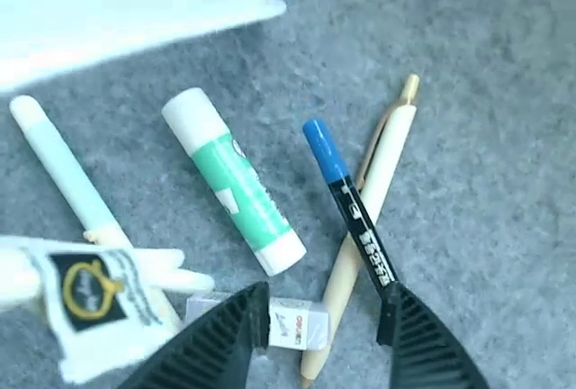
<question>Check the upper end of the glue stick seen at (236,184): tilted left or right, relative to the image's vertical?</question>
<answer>Left.</answer>
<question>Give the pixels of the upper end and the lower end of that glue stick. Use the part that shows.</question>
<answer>(179,94) and (289,266)</answer>
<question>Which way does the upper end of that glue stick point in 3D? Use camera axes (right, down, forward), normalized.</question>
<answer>x=-0.53, y=-0.85, z=0.01</answer>
